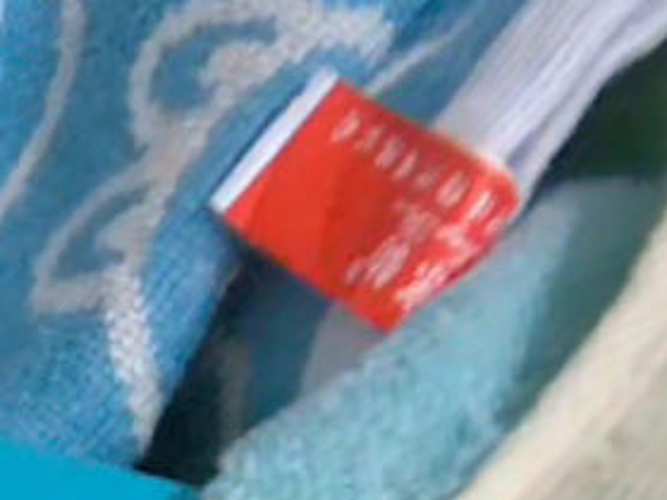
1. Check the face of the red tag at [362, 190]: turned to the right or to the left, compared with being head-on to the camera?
Left
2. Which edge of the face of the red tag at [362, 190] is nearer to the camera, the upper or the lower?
Lower
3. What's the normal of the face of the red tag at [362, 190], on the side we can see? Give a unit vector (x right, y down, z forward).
(-0.33, -0.54, -0.77)
